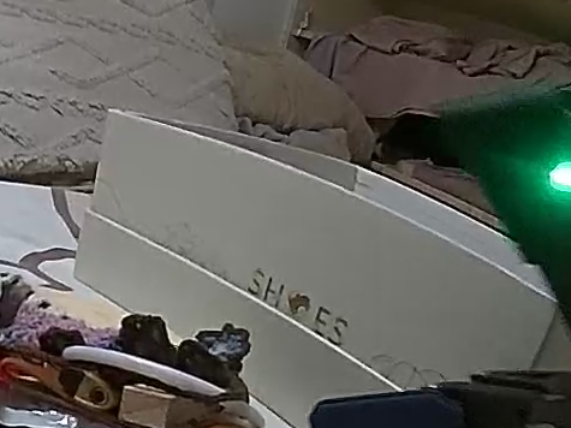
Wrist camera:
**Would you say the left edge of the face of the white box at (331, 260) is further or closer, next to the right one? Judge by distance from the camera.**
further

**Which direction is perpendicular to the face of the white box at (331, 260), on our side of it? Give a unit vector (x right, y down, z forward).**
(-0.64, -0.11, -0.76)

